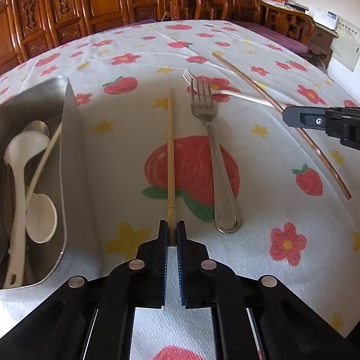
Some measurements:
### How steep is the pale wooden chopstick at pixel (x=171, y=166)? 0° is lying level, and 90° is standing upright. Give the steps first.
Ends: upper (x=170, y=87); lower (x=171, y=246)
Axis, lower to upper (right, down, forward): (-0.03, -0.83, 0.55)
Up: (0.02, -0.54, -0.84)
Result: 1°

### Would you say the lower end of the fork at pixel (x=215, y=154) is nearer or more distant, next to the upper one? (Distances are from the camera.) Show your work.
Ends: lower (x=230, y=232); upper (x=194, y=78)
Axis, upper to lower (right, down, forward): (0.07, 0.84, -0.53)
Result: nearer

